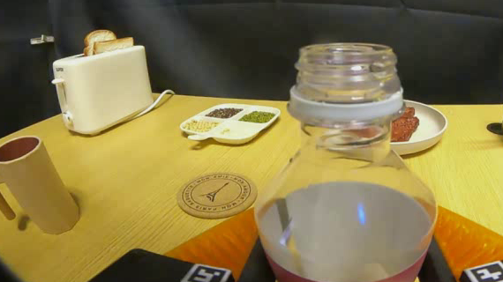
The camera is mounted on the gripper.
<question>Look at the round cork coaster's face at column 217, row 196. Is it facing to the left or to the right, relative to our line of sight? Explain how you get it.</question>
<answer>Normal (right, down, forward): (-0.17, -0.88, -0.44)
Result: left</answer>
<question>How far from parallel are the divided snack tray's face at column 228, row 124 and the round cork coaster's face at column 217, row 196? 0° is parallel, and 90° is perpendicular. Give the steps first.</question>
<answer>Normal (right, down, forward): (-0.13, -0.89, -0.44)
Other normal: (-0.17, -0.88, -0.44)
Result: 3 degrees</answer>
